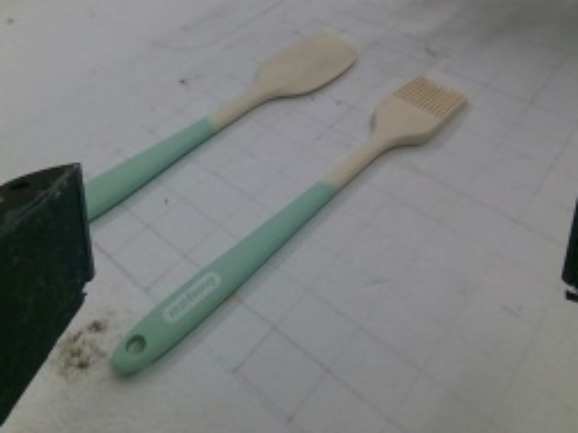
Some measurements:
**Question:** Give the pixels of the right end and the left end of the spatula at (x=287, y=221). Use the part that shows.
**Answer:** (x=448, y=80) and (x=115, y=370)

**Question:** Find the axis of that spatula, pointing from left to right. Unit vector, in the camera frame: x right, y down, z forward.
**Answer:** (0.68, -0.59, 0.44)

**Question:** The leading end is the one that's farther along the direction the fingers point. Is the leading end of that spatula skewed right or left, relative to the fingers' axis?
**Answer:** Right

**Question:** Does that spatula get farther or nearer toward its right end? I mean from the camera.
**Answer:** Farther

